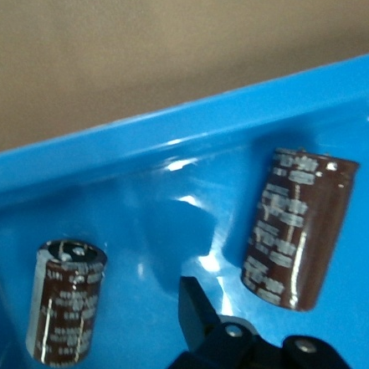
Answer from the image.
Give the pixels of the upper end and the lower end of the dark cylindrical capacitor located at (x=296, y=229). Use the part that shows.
(x=316, y=153) and (x=276, y=305)

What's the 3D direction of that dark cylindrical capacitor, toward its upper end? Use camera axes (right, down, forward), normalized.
x=0.19, y=-0.97, z=-0.16

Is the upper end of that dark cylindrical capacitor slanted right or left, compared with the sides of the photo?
Right.

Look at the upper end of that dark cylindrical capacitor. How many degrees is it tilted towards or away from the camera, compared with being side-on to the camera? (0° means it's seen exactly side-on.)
Towards by 13°.

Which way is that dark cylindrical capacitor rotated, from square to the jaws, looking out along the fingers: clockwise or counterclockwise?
Clockwise.

